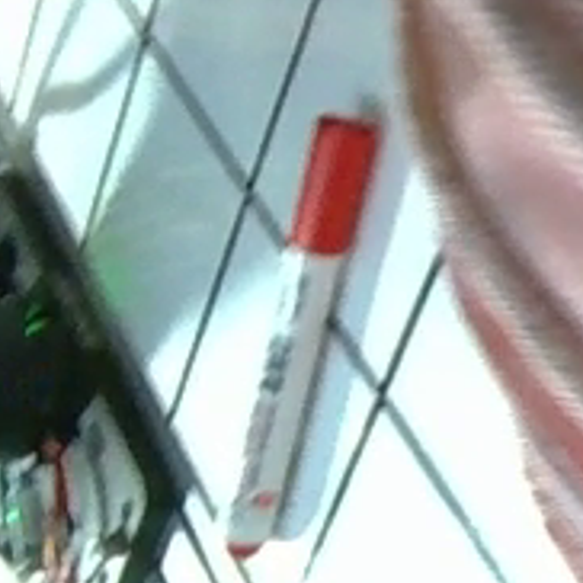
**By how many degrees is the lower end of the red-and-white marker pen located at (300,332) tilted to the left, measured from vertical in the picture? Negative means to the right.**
13

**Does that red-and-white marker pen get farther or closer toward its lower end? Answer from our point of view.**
farther

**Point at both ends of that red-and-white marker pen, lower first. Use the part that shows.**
(246,559) and (351,116)

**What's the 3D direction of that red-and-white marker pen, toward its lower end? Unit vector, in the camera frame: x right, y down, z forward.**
(-0.18, 0.89, 0.41)

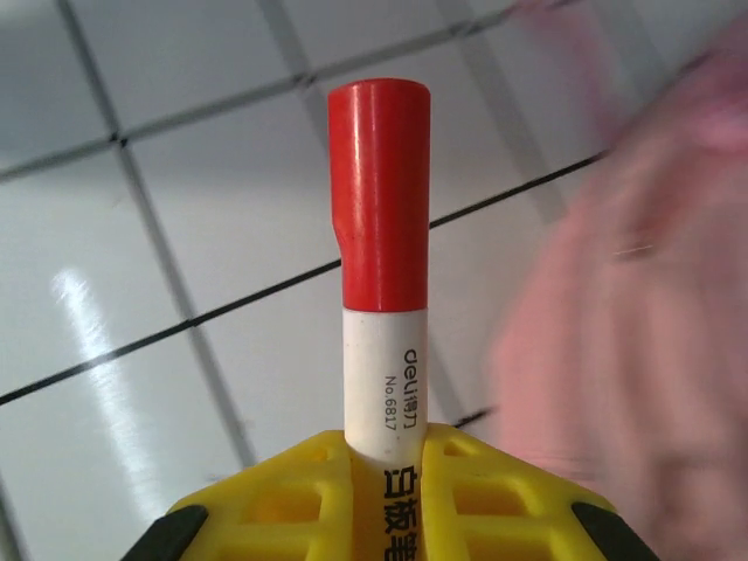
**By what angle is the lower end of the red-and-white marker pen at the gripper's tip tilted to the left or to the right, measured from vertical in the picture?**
right by 1 degree

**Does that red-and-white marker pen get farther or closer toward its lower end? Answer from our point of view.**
farther

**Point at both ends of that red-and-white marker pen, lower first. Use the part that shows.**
(388,560) and (379,79)

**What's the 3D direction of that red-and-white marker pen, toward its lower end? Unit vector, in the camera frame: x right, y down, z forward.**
(0.02, 1.00, 0.08)

